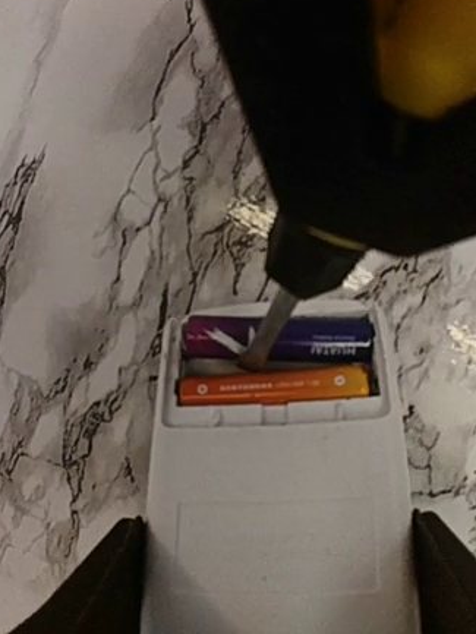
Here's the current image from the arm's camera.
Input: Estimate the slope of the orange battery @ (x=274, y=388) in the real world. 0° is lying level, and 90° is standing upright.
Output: 11°
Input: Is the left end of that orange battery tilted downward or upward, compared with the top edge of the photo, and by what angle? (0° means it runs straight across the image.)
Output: 3° down
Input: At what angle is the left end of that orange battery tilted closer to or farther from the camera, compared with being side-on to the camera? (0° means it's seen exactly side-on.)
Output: 5° farther
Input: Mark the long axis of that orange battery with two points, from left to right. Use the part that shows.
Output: (x=179, y=392) and (x=369, y=381)
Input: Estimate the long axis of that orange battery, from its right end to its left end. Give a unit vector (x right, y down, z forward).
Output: [-0.99, 0.07, 0.15]
